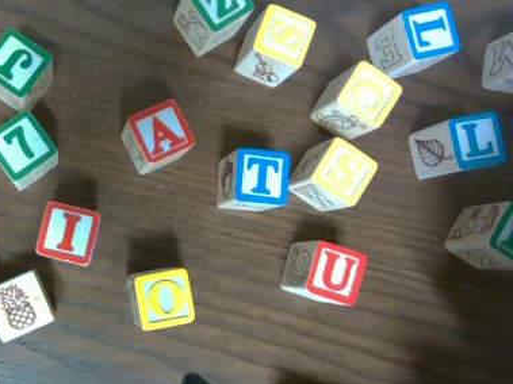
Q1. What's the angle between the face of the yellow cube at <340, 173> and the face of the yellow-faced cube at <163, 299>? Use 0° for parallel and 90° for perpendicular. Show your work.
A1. Normal (right, down, forward): x=0.41, y=-0.14, z=-0.90
Other normal: x=0.40, y=-0.14, z=-0.91
Result: 1 degree

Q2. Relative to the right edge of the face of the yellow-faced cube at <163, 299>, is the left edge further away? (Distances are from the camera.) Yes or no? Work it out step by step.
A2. Normal (right, down, forward): x=0.40, y=-0.14, z=-0.91
Result: no

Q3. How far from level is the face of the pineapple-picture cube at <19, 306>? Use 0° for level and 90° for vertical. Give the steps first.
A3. Normal (right, down, forward): x=0.42, y=-0.12, z=-0.90
Up: x=0.41, y=-0.15, z=-0.90
Result: 2 degrees

